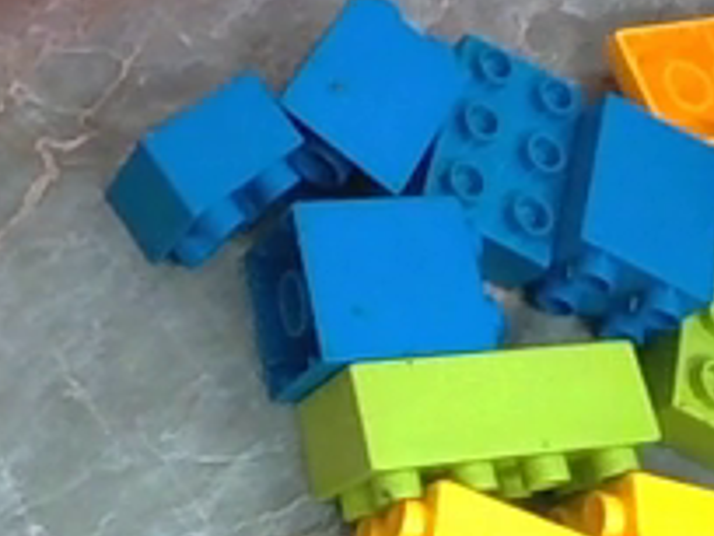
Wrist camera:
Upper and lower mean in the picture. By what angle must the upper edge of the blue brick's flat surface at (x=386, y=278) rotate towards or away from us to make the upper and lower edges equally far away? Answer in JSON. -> {"turn": "towards", "degrees": 18}
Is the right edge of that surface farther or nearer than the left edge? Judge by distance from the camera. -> Farther
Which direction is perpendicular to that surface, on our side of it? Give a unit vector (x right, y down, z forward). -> (0.37, -0.29, -0.88)
